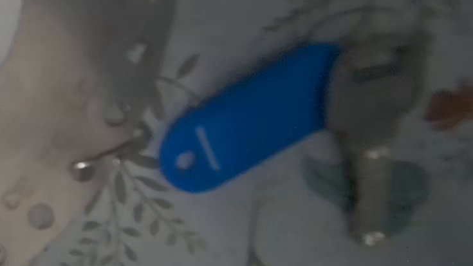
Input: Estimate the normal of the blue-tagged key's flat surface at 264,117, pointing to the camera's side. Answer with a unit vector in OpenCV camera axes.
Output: x=0.63, y=0.26, z=-0.73
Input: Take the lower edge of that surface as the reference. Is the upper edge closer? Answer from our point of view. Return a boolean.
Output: true
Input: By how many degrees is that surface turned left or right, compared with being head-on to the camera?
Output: right by 43°
